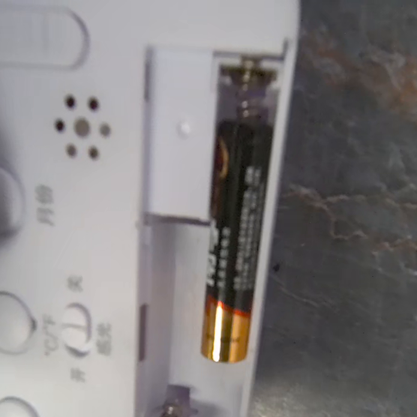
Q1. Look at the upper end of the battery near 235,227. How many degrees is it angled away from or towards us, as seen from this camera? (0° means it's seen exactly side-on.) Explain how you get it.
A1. Ends: upper 250,66; lower 223,362
Axis, lower to upper (right, down, forward): [0.08, -1.00, -0.02]
Result: 4° towards

